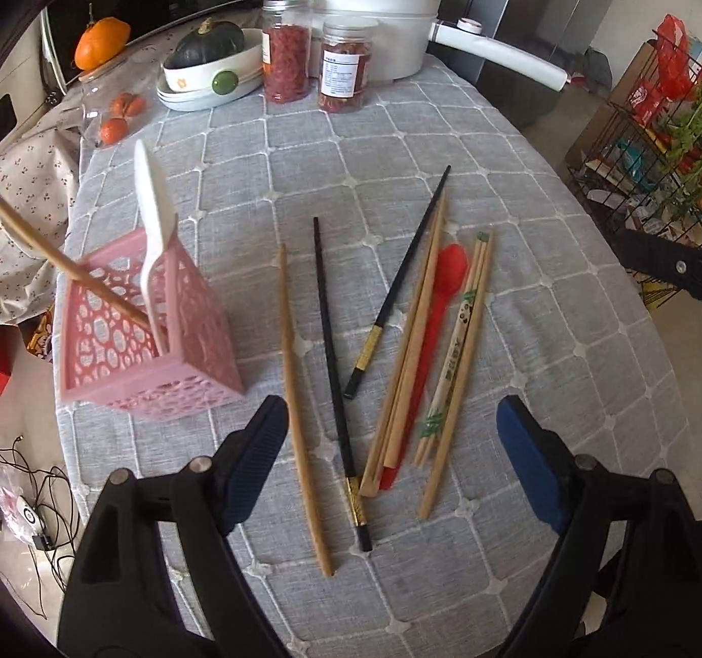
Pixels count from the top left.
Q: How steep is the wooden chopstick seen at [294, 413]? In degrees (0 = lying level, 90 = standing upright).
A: 2 degrees
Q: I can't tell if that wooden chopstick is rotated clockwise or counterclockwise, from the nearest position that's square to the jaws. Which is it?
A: counterclockwise
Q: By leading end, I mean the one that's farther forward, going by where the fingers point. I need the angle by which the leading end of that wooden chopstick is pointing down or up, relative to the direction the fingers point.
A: 52 degrees up
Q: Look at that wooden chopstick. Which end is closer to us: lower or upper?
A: lower
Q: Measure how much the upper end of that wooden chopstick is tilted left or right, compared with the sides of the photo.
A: 8 degrees left
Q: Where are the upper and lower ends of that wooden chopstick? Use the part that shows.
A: [283, 243] and [328, 576]
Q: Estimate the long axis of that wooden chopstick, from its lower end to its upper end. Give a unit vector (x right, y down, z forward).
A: x=-0.14, y=-0.92, z=0.36
